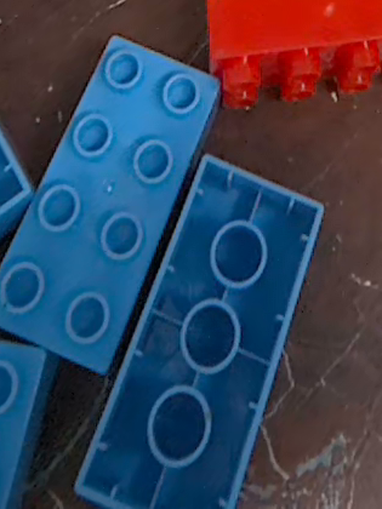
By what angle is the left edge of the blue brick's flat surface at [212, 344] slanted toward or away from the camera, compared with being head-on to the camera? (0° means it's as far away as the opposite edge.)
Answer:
Away by 2 deg
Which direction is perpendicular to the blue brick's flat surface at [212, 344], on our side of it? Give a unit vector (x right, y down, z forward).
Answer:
[-0.07, -0.18, -0.98]
